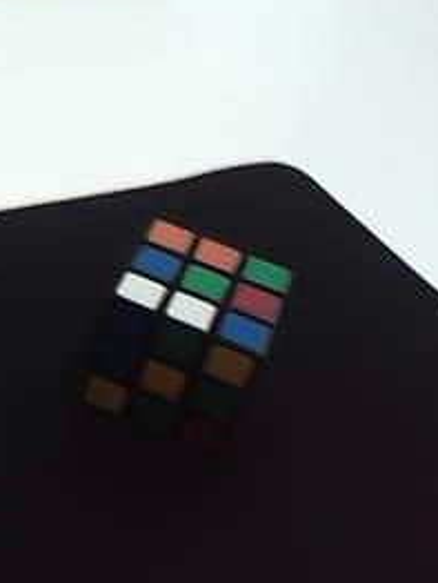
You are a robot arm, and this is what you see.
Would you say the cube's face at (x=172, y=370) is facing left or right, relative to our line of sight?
Left.
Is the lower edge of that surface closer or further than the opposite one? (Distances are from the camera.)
Further.
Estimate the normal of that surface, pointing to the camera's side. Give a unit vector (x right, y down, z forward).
x=-0.22, y=0.55, z=-0.81
